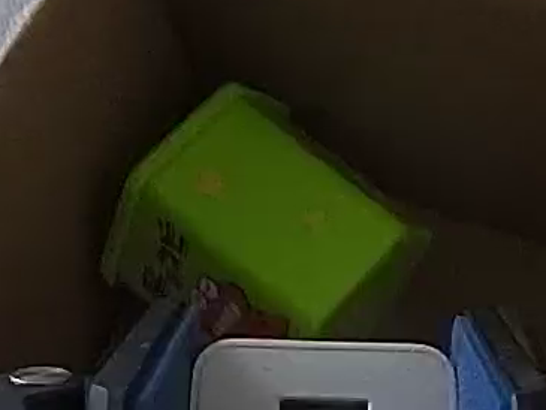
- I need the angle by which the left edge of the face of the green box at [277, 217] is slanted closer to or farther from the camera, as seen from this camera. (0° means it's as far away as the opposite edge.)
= 1 degree closer to the camera
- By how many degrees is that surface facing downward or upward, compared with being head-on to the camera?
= 21 degrees upward
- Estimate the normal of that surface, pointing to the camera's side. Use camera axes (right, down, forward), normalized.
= [0.01, -0.37, -0.93]
